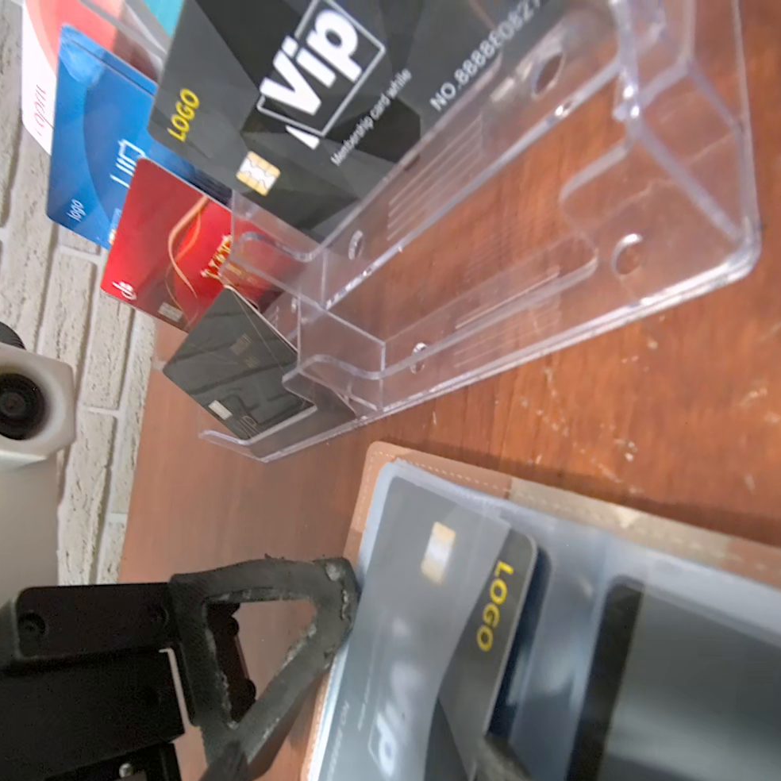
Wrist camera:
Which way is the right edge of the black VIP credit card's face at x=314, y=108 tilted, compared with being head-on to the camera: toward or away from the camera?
Toward.
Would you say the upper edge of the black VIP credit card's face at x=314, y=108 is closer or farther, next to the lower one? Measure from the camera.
Closer.
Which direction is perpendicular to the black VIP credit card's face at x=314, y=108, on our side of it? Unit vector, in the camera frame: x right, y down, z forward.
[-0.20, 0.89, -0.42]
